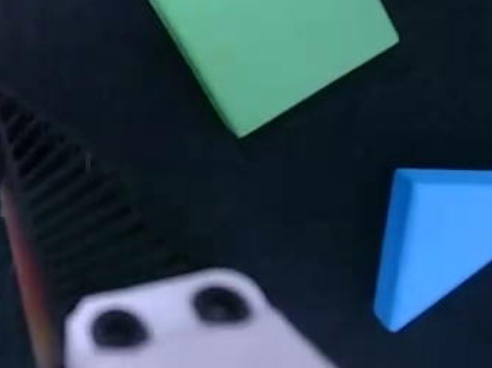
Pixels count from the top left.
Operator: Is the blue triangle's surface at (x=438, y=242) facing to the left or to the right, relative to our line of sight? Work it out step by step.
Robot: Normal (right, down, forward): (0.30, 0.40, -0.87)
Result: To the right.
